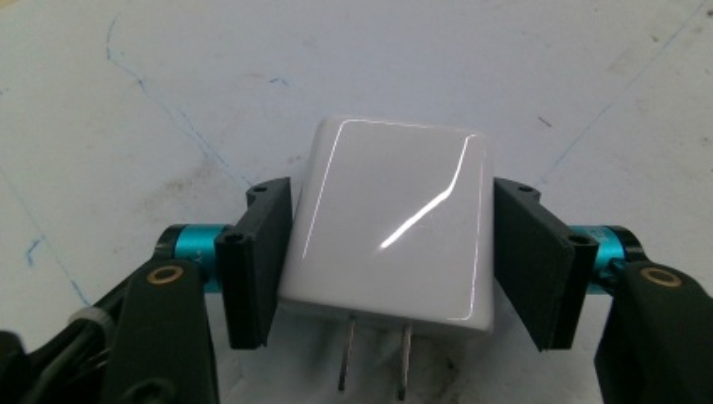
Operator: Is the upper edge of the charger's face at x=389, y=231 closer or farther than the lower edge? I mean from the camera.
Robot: farther
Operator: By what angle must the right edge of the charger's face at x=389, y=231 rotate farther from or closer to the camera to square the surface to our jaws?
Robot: turn it 3 deg farther from the camera
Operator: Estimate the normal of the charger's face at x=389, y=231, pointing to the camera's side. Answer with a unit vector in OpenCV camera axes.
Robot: x=-0.05, y=-0.35, z=-0.93
